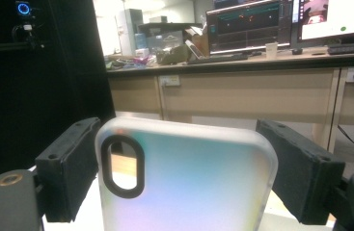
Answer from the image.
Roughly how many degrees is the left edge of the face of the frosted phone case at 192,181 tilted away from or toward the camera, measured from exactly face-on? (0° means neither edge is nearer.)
1 degree away from the camera
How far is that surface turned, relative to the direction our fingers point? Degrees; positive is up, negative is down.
0
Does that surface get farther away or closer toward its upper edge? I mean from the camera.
closer
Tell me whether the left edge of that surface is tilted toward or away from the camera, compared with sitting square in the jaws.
away from the camera
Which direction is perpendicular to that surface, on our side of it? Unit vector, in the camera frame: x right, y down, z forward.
x=-0.07, y=0.29, z=-0.95
